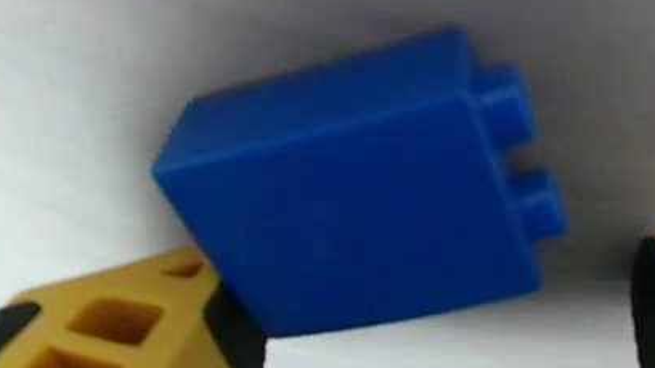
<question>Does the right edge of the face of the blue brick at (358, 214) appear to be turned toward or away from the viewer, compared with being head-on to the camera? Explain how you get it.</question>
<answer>Normal (right, down, forward): x=-0.17, y=0.62, z=-0.77
Result: toward</answer>
